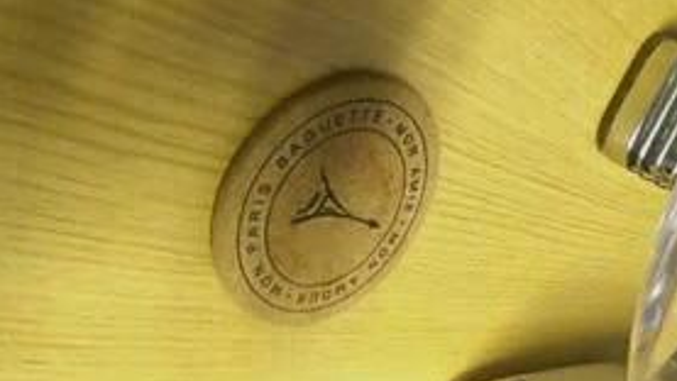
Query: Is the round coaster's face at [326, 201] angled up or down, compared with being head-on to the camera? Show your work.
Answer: Normal (right, down, forward): [0.60, 0.26, -0.76]
Result: Down
